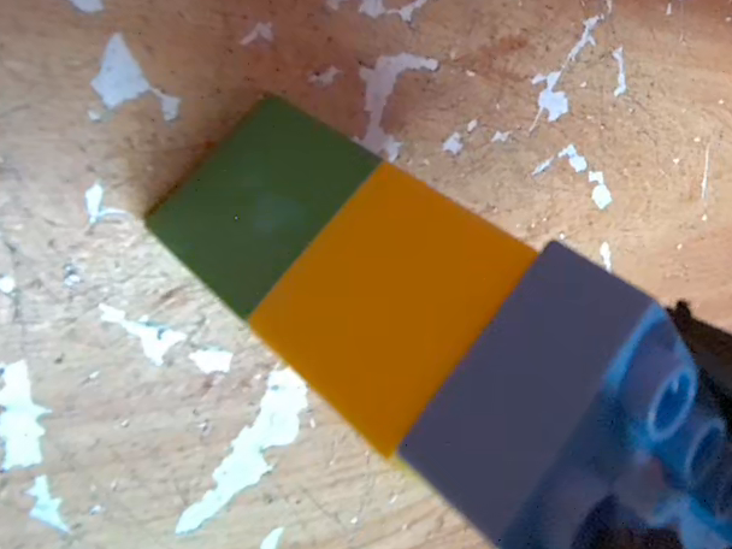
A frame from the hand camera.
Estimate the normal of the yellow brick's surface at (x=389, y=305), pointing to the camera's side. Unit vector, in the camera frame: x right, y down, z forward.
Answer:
[-0.53, -0.43, -0.73]
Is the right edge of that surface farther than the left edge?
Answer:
No.
